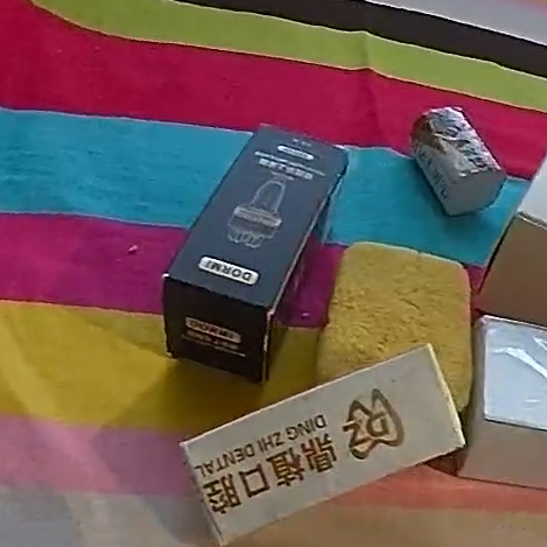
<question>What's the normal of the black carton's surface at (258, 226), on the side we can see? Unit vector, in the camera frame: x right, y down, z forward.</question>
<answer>[0.08, -0.67, -0.74]</answer>
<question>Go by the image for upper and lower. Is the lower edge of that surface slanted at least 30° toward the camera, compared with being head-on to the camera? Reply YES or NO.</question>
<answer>YES</answer>
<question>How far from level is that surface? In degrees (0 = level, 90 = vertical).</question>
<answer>1°</answer>
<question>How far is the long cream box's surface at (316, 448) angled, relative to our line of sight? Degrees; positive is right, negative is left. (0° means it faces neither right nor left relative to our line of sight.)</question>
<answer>-3</answer>
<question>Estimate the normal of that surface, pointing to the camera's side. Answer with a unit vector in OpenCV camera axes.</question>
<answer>[-0.12, -0.08, -0.99]</answer>
